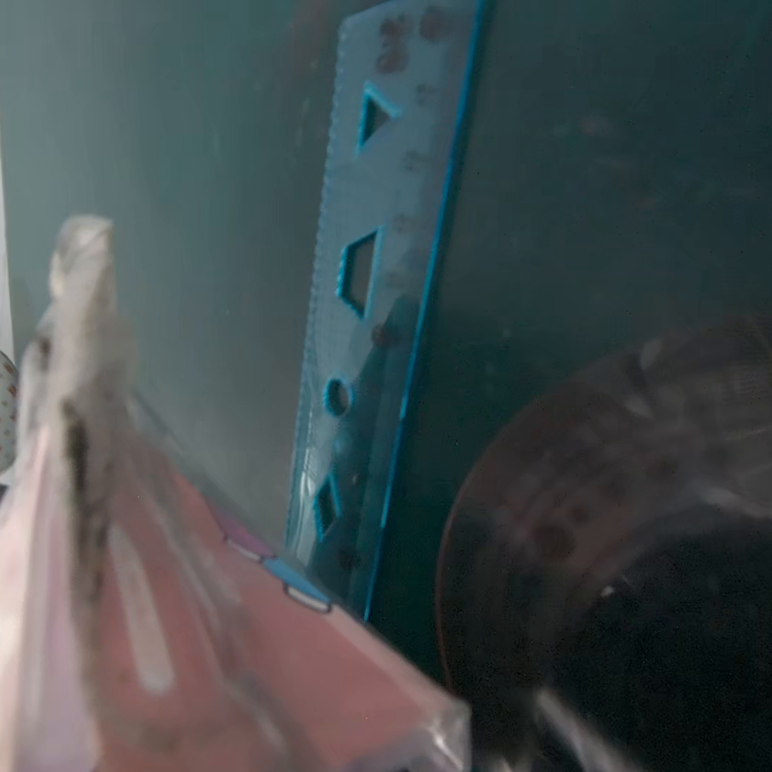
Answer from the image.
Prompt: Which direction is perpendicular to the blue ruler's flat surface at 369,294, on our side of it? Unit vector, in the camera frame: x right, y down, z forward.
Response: x=-0.61, y=0.07, z=-0.79

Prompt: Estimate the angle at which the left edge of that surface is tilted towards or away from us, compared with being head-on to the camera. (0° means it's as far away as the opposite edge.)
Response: 39 degrees away.

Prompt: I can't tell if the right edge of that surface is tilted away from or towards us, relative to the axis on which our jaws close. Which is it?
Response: Towards.

